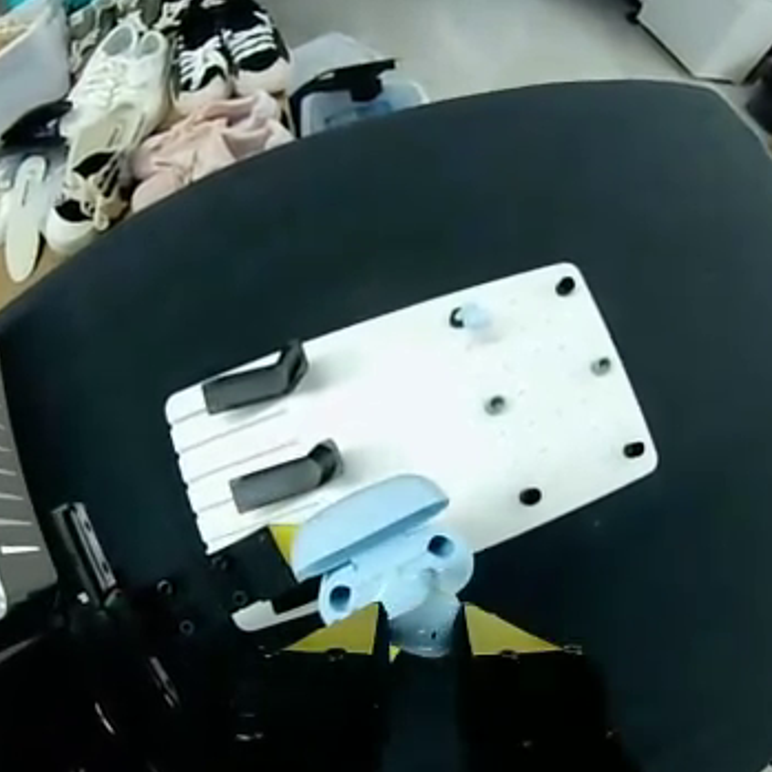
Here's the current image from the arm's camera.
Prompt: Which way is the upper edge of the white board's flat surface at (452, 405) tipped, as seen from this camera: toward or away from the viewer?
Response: away

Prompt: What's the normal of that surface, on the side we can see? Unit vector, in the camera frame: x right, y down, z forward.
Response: (-0.01, -0.23, -0.97)

